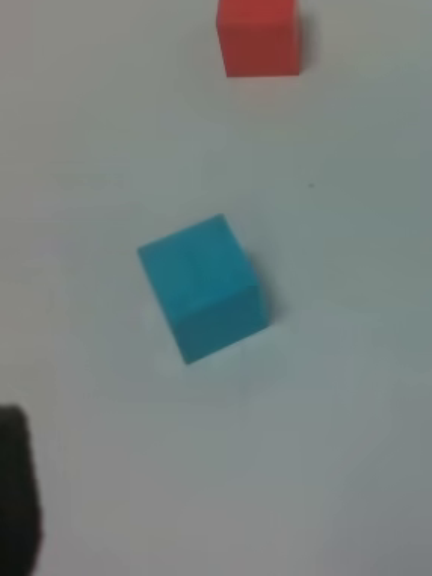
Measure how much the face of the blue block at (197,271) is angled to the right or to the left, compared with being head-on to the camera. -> To the left by 7 deg
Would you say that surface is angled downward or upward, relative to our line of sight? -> Upward
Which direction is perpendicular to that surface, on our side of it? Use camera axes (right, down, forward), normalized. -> (-0.08, -0.53, -0.84)
